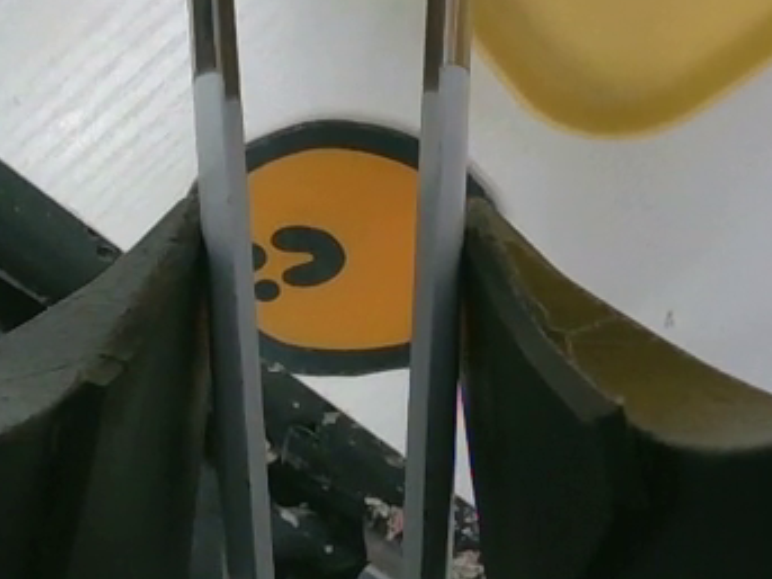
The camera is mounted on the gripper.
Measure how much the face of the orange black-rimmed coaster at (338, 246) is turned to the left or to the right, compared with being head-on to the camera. To the right by 5°.
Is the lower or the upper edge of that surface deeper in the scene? The lower edge.
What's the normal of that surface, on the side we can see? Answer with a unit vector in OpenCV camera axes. x=0.12, y=0.60, z=-0.79
